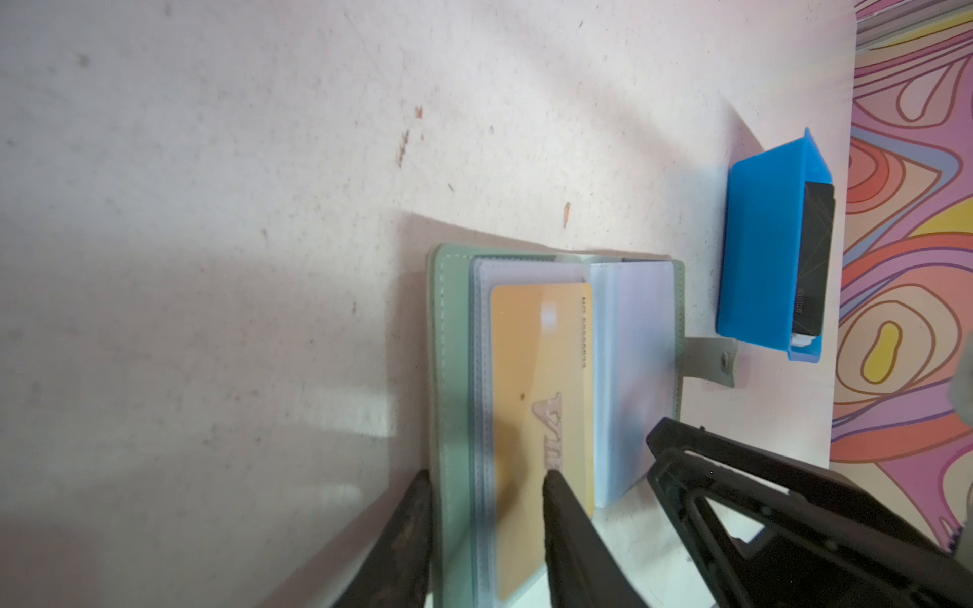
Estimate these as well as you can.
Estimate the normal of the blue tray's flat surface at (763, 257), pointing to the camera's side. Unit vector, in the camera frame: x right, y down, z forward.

x=-0.91, y=-0.08, z=-0.40

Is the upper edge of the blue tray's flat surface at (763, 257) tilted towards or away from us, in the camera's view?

away from us

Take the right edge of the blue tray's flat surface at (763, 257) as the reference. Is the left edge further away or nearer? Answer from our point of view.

further away

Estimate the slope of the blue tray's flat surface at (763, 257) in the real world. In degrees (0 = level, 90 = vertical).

77°

